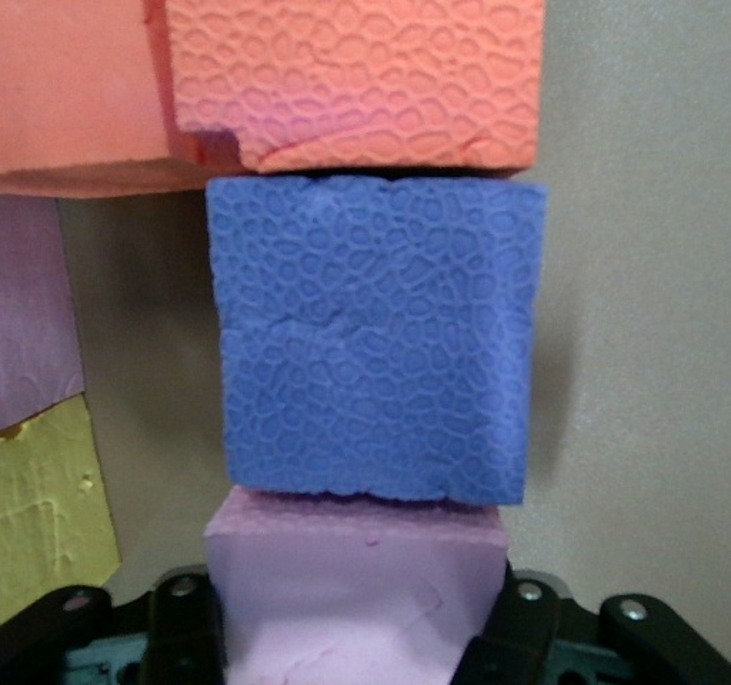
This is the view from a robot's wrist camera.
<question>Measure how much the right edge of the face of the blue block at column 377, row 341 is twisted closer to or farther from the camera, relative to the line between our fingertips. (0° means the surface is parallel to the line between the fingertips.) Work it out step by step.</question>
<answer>Normal (right, down, forward): [-0.17, 0.24, -0.96]
Line between the fingertips: [1.00, -0.02, -0.08]
Result: closer to the camera by 6 deg</answer>
